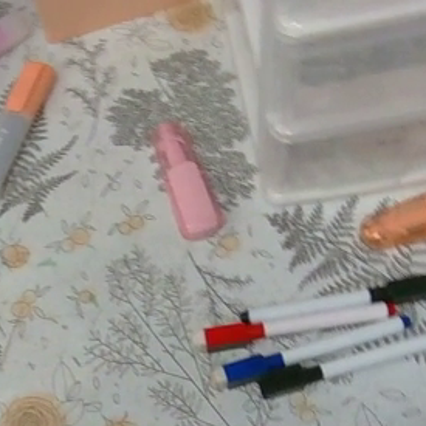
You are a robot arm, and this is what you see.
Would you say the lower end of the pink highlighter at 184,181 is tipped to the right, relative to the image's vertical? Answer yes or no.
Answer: yes
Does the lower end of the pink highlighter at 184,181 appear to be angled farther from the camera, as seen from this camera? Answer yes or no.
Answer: no
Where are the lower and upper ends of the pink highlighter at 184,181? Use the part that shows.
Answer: 205,238 and 163,123
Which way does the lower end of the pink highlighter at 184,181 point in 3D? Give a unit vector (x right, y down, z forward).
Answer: [0.31, 0.78, -0.55]
